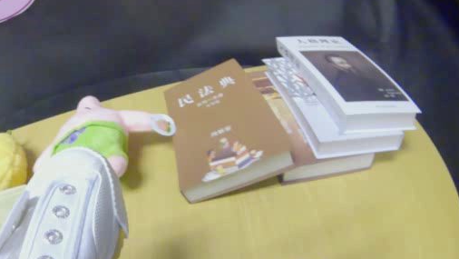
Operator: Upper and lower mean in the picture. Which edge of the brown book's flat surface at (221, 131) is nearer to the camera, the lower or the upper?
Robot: the lower edge
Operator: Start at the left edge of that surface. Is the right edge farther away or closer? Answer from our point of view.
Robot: closer
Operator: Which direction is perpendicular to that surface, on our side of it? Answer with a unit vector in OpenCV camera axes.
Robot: [-0.34, -0.65, -0.68]
